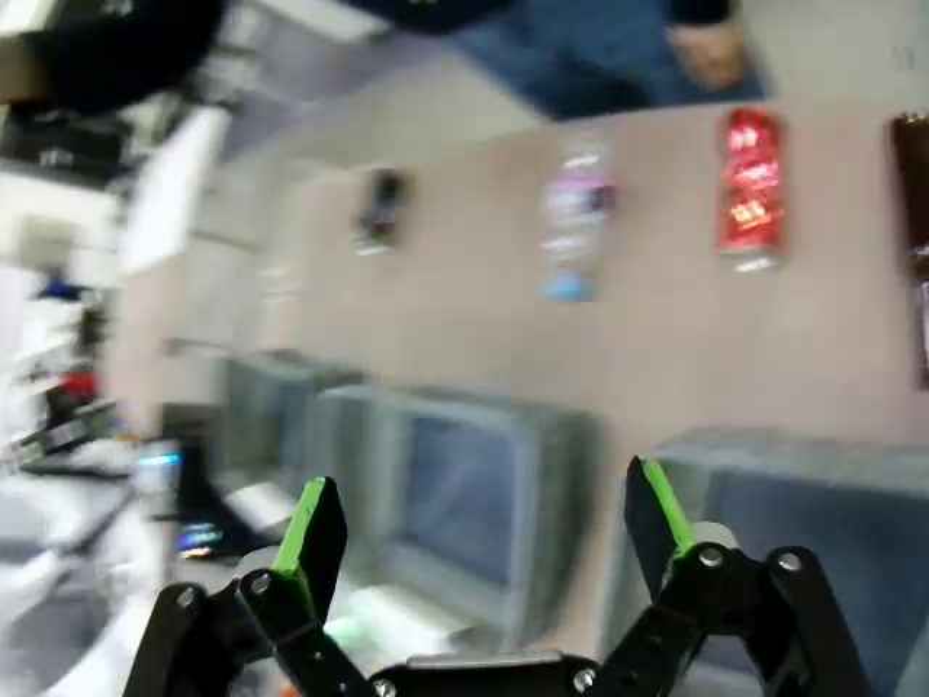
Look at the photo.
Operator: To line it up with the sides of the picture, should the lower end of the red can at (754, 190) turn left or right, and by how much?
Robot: Turn it 1° right.
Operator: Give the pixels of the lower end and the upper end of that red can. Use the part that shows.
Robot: (750, 271) and (753, 108)
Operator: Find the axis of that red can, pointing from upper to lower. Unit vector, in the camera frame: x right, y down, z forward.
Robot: (-0.14, 0.99, 0.00)
